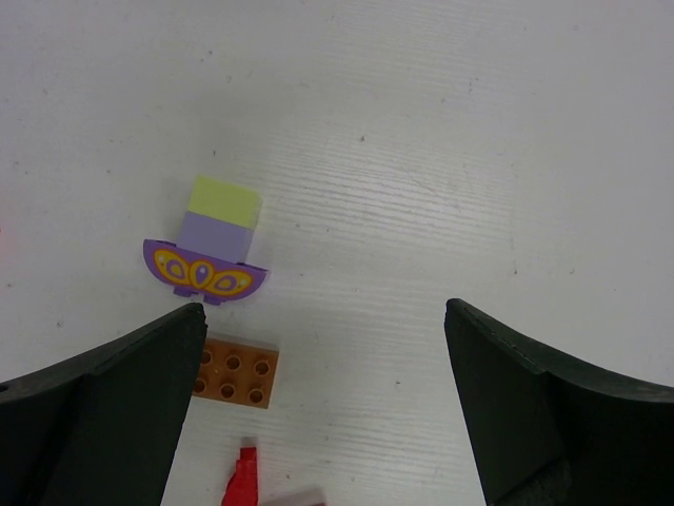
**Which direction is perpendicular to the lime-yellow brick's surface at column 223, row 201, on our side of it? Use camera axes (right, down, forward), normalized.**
x=0.10, y=-0.02, z=-0.99

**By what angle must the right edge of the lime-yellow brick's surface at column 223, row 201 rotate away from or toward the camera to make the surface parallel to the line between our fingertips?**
turn it 6° toward the camera

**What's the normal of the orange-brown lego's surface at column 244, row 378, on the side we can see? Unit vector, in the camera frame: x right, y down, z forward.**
x=0.08, y=-0.02, z=-1.00

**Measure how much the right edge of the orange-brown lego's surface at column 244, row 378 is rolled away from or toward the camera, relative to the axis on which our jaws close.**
5° away

